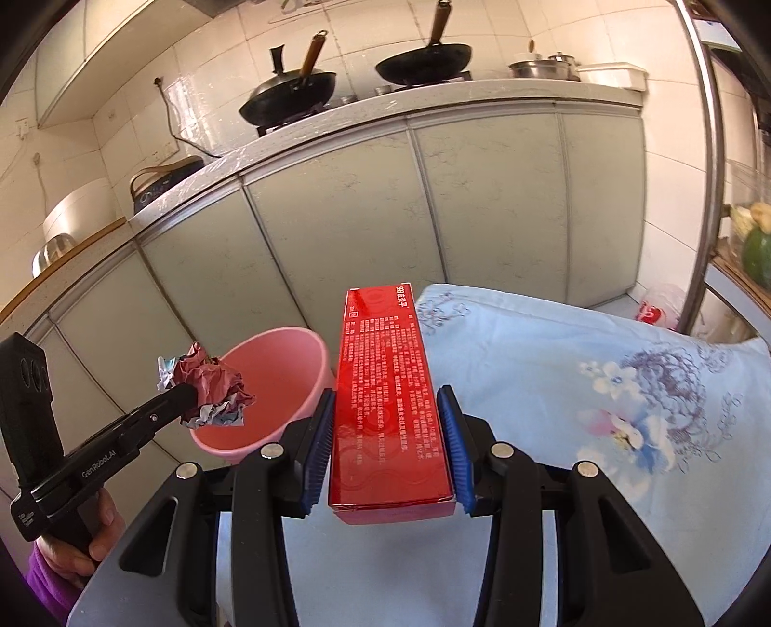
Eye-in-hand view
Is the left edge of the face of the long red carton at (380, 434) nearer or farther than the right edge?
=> Farther.
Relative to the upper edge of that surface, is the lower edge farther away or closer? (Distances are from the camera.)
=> Closer.
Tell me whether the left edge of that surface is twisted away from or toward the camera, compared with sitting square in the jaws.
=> Away from the camera.
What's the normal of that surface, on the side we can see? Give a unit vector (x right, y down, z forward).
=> [-0.15, -0.80, -0.58]
